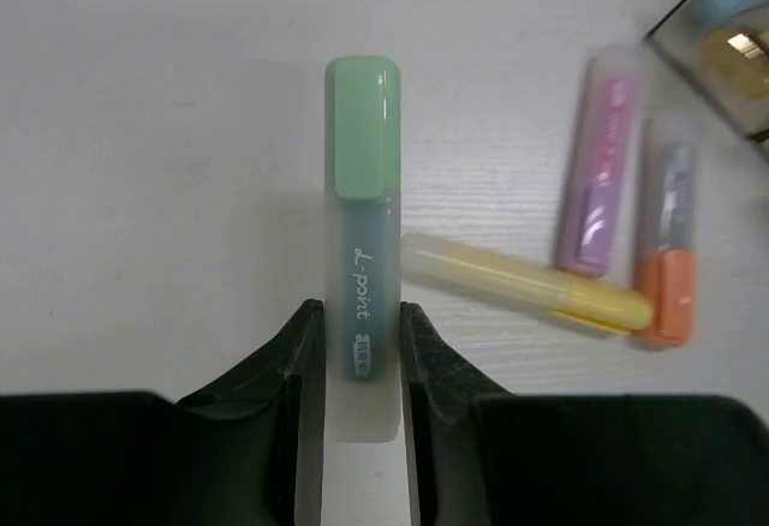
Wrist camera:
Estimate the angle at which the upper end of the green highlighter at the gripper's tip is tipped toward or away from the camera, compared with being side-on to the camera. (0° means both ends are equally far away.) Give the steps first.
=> Ends: upper (365, 56); lower (358, 441)
Axis, lower to upper (right, down, forward): x=0.02, y=-1.00, z=-0.08
Result: toward by 4 deg
